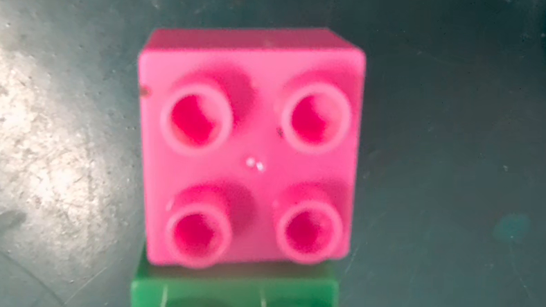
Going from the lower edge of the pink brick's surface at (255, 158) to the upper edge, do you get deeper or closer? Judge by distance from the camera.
closer
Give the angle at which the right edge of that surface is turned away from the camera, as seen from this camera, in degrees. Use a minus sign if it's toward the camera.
6
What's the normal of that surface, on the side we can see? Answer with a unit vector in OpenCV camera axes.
[0.14, 0.30, -0.94]
